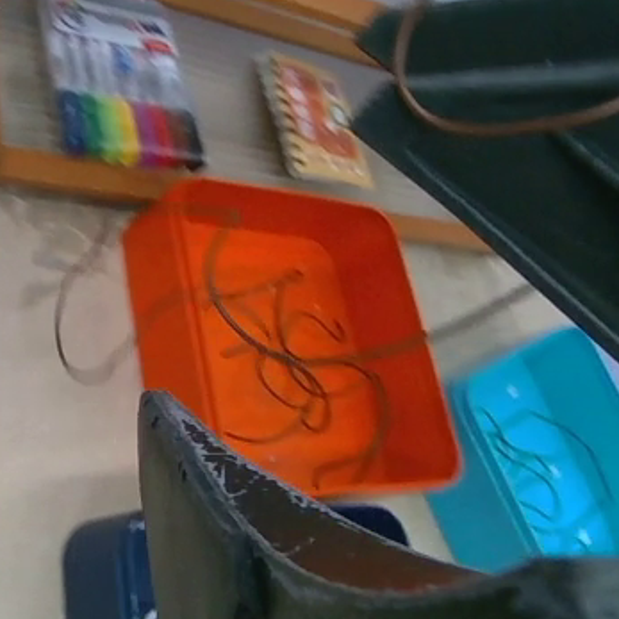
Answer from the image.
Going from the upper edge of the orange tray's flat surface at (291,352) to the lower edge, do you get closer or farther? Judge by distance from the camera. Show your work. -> Normal (right, down, forward): x=0.68, y=-0.34, z=-0.65
Result: closer
